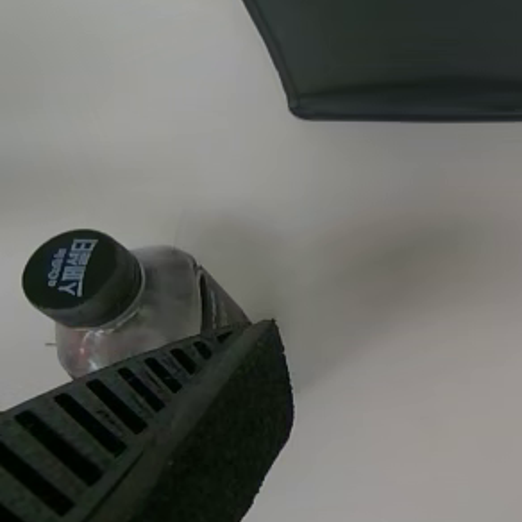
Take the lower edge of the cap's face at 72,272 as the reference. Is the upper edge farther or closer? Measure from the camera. Farther
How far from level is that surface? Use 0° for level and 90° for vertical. 1°
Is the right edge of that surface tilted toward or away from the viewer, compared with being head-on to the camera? Toward the viewer
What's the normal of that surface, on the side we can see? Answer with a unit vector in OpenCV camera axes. x=-0.33, y=-0.45, z=-0.83
